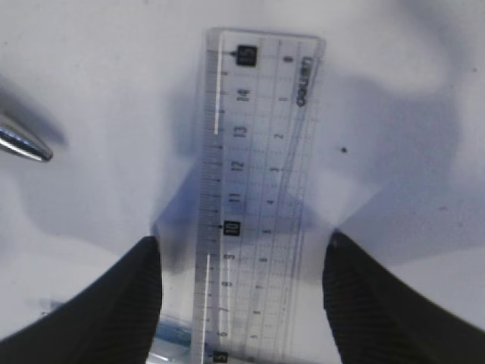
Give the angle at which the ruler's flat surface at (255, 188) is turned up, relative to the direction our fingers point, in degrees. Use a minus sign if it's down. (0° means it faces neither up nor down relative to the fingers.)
-1
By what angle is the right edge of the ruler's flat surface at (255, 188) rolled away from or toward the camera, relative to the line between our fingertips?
5° toward
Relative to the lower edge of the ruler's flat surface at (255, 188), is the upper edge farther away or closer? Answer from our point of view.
Closer
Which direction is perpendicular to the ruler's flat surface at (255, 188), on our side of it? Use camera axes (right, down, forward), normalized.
[-0.06, 0.47, -0.88]
